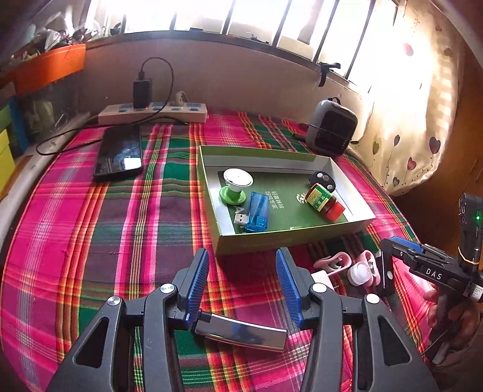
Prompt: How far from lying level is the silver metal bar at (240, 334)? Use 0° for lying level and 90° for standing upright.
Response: 0°

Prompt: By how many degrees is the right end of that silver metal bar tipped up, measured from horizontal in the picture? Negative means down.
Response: -13

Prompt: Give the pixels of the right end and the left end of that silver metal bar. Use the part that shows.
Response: (285, 342) and (197, 322)

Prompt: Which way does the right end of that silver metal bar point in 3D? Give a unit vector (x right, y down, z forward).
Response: (0.95, 0.32, 0.00)

